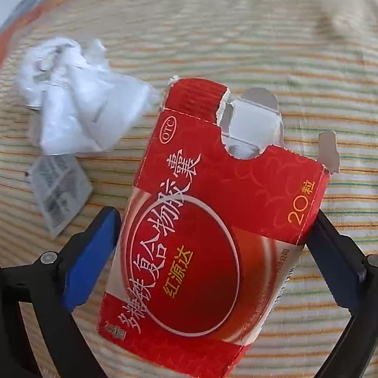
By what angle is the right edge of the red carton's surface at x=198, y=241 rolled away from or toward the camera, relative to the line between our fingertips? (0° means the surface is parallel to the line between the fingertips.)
7° toward the camera
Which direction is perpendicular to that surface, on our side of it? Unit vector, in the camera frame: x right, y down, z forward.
x=-0.20, y=0.06, z=-0.98
